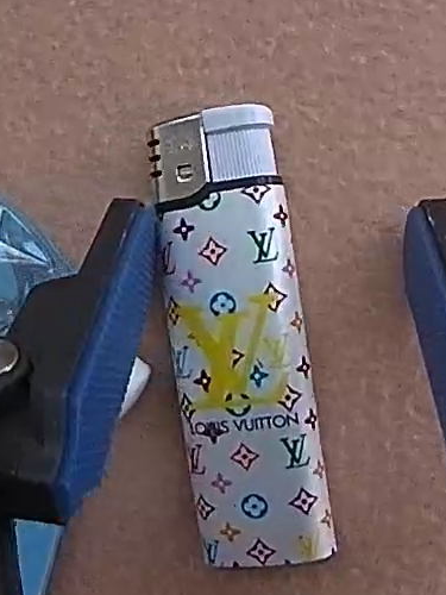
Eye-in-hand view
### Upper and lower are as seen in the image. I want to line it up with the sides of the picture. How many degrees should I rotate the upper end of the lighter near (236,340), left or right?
Turn it 7° right

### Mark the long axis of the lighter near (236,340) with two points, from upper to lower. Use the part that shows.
(210,108) and (268,568)

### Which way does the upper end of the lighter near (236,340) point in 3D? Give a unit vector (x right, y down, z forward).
(-0.11, -0.99, -0.03)

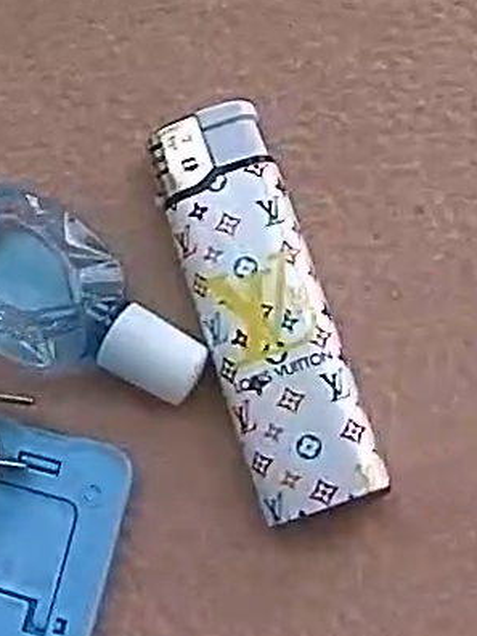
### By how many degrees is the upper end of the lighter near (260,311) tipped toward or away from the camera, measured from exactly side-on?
14° away

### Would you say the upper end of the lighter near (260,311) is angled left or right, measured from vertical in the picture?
Left

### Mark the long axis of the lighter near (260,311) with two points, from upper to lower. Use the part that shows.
(193,110) and (327,511)

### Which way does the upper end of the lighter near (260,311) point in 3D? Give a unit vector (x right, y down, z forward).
(-0.30, -0.93, 0.23)

